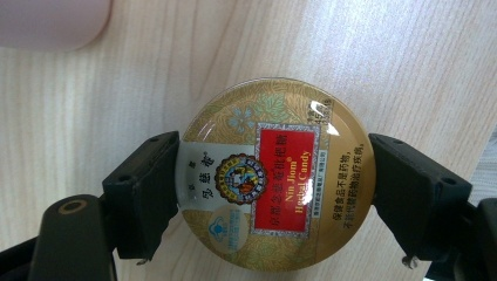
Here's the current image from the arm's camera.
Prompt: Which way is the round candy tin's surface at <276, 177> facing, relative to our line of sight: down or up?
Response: down

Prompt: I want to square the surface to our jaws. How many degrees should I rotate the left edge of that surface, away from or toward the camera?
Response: turn it 3° toward the camera

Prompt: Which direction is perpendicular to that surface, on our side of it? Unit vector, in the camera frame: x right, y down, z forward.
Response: x=-0.06, y=0.18, z=-0.98

